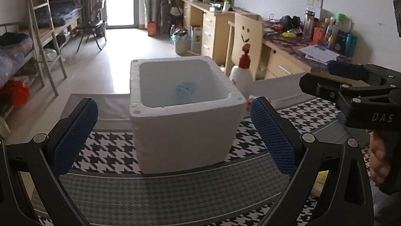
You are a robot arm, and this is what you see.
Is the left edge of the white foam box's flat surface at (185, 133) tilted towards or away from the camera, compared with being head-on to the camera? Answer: towards
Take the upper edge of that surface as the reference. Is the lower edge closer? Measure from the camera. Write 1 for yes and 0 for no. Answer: 0
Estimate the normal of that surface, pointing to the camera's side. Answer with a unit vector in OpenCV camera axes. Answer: (0.31, 0.66, -0.69)
